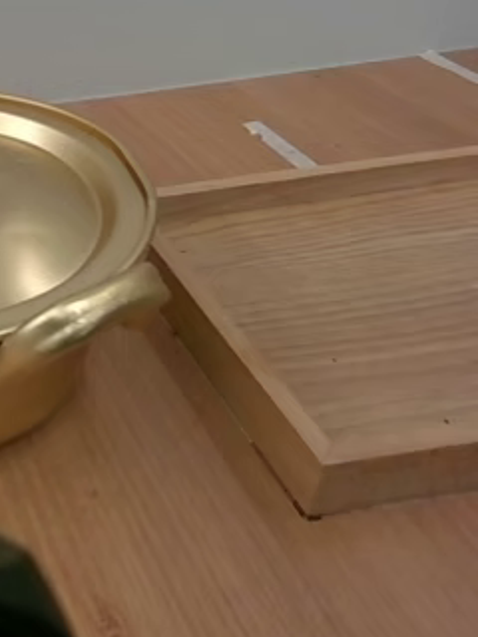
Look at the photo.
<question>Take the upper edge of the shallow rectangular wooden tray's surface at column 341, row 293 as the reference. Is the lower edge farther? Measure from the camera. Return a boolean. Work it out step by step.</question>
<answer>Normal (right, down, forward): [0.18, -0.76, -0.63]
Result: false</answer>
